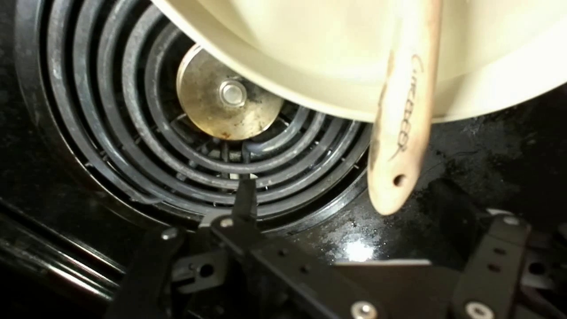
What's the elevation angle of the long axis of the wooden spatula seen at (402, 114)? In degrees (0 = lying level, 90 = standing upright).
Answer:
12°
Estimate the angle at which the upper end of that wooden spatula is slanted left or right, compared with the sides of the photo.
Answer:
10° right
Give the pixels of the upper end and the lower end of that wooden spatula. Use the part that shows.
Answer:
(422, 0) and (385, 215)
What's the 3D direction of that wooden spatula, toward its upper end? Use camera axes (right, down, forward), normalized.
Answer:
[0.07, -0.96, -0.28]
